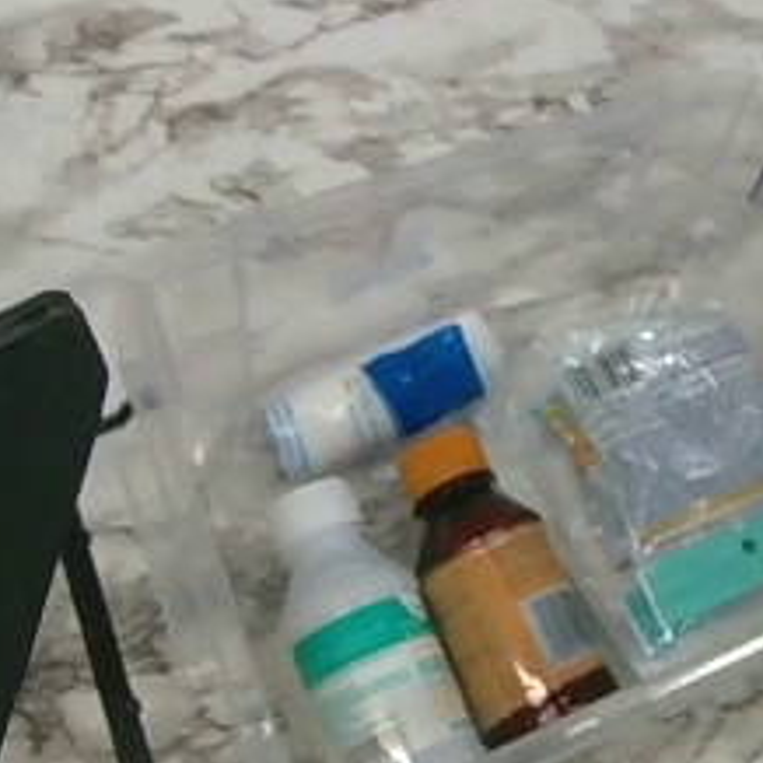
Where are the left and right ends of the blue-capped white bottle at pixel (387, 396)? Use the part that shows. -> (271, 445) and (500, 348)
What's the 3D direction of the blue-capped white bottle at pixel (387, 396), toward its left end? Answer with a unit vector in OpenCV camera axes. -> (-0.91, 0.37, -0.17)
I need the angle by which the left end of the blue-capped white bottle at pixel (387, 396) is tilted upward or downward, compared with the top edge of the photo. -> down by 23°
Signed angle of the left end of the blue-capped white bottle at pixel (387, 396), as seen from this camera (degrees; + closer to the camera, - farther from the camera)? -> 10
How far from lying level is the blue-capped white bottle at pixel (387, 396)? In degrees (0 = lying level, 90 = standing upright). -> 0°
